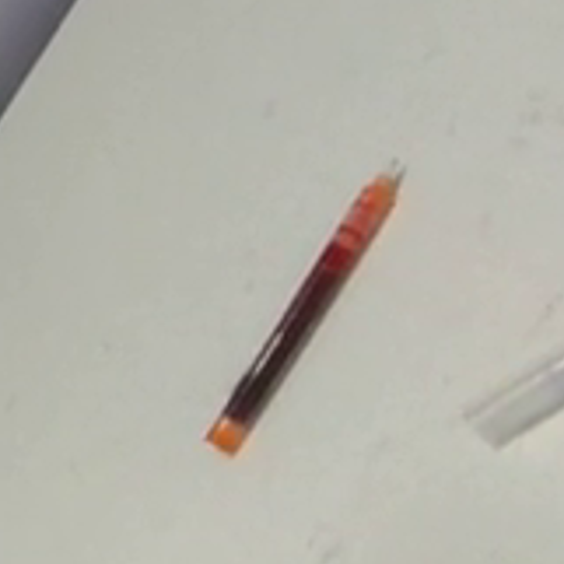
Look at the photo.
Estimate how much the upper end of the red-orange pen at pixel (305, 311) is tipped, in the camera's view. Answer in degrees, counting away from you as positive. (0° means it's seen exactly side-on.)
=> 9
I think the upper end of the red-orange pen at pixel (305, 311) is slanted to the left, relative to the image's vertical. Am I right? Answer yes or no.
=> No
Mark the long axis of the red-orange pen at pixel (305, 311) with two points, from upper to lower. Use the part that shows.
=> (396, 167) and (217, 449)
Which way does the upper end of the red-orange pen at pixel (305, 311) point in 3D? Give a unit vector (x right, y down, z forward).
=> [0.50, -0.85, 0.16]
